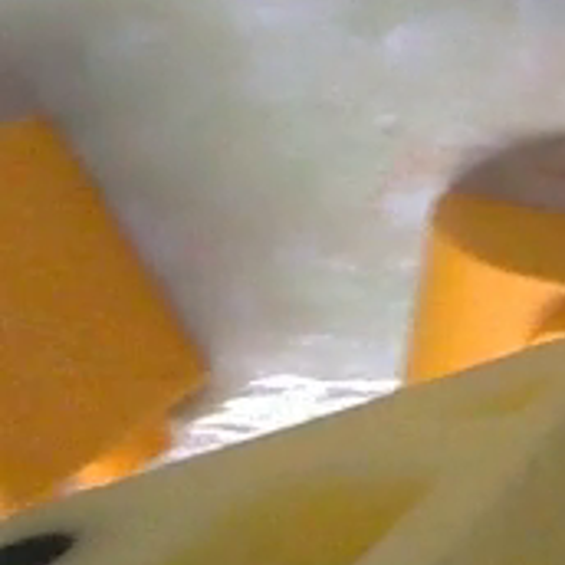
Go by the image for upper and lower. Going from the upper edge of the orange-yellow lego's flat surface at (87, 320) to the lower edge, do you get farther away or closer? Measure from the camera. closer
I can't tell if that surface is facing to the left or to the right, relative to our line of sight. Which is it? right
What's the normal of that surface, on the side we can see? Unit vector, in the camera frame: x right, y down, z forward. x=0.71, y=-0.38, z=-0.60
